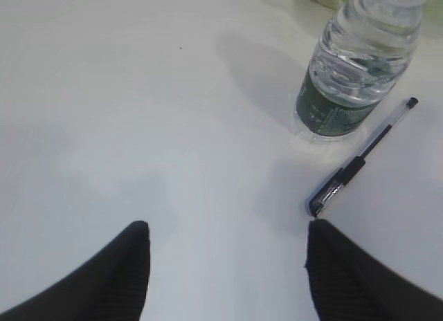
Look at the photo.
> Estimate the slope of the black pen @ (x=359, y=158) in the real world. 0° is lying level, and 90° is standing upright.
3 degrees
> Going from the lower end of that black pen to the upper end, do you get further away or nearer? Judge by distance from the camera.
Further away
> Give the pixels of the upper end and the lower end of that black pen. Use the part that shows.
(x=414, y=97) and (x=310, y=213)
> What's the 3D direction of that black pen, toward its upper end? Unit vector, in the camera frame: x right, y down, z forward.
x=0.70, y=-0.67, z=0.25
